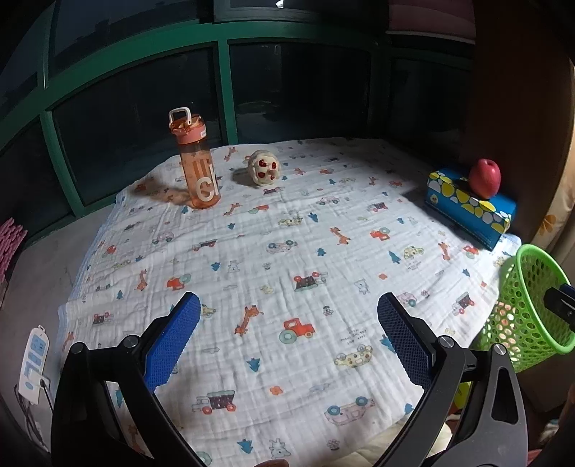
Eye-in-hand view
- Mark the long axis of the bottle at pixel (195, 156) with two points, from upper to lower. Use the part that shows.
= (183, 105) and (209, 207)
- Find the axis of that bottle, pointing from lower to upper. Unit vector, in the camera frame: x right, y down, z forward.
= x=-0.06, y=-0.76, z=-0.65
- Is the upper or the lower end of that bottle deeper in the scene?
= The lower end.
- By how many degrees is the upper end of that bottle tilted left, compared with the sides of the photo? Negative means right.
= 14
